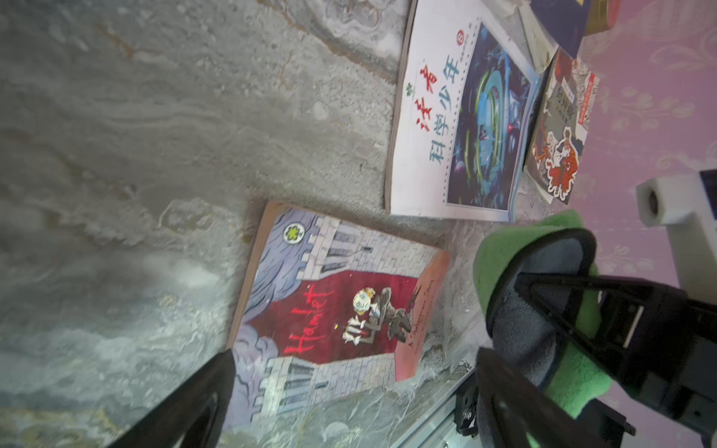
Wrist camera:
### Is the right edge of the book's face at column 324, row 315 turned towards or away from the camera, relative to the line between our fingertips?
away

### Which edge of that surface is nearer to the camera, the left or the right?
left

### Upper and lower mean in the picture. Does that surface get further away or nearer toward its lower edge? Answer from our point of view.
further away

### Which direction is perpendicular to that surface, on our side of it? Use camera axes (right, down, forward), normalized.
(0.59, 0.26, -0.76)

